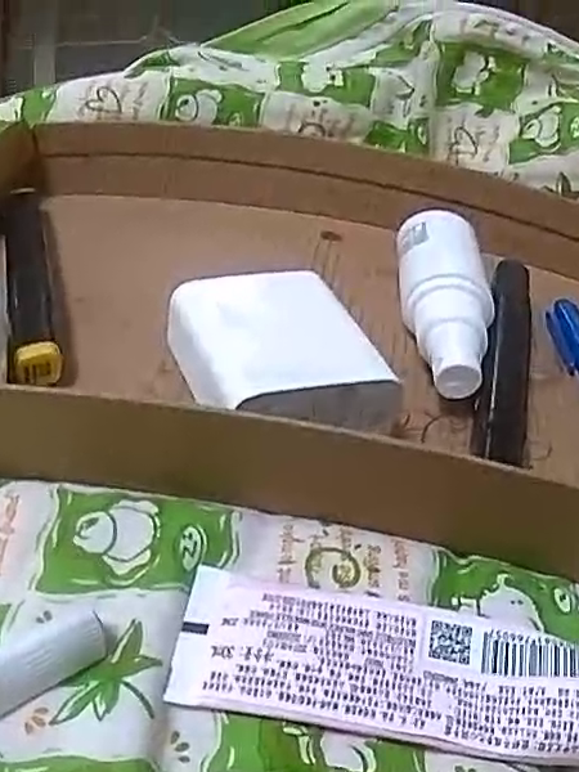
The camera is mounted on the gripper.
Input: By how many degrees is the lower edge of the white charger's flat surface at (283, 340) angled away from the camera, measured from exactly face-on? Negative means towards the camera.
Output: -54
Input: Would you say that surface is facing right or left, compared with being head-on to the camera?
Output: right
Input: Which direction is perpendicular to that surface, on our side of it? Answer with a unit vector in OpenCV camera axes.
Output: [0.13, -0.77, -0.63]
